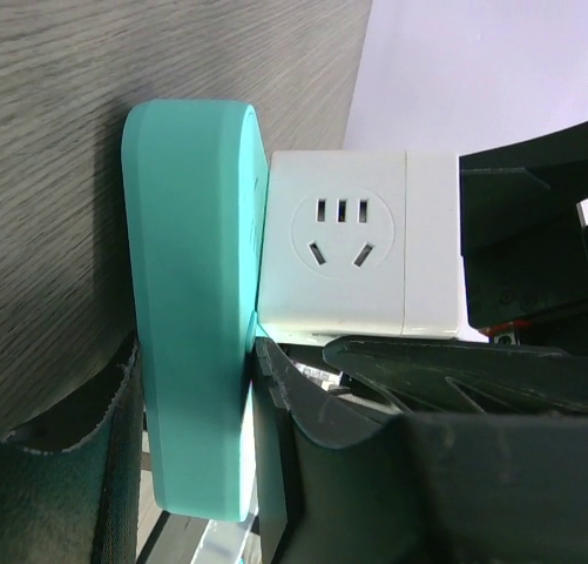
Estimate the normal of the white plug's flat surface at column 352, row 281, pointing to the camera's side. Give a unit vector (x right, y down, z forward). x=-0.03, y=-0.26, z=-0.97
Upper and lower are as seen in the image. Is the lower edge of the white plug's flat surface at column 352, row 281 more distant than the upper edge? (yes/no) no
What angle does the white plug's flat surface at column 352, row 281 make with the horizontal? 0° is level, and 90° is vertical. 88°
